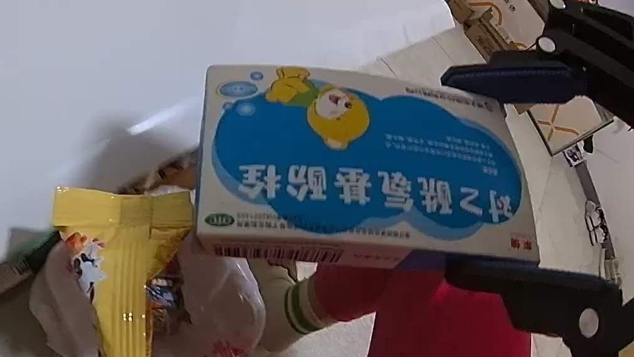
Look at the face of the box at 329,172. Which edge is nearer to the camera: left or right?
left
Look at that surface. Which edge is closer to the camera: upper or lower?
lower
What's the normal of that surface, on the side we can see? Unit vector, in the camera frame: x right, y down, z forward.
(0.15, -0.48, -0.86)
